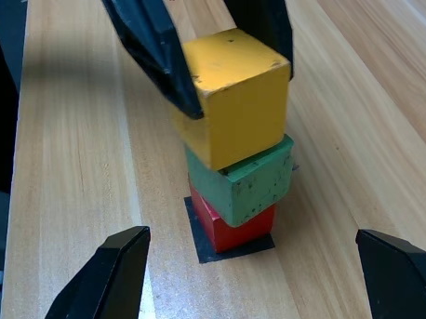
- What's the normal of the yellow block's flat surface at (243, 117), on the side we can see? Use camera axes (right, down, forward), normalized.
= (0.45, 0.46, -0.77)
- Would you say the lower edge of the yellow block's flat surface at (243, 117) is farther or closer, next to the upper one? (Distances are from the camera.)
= Farther
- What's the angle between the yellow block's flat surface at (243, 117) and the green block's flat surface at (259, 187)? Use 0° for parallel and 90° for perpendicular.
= 9°
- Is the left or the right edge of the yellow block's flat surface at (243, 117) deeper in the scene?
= Right
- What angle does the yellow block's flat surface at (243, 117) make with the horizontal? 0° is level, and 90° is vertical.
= 78°
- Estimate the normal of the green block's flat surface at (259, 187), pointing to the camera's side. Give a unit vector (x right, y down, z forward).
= (0.55, 0.50, -0.66)
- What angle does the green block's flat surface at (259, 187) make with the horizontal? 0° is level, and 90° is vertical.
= 84°
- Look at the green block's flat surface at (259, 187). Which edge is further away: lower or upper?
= Lower
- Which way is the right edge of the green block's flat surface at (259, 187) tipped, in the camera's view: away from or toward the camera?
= Away
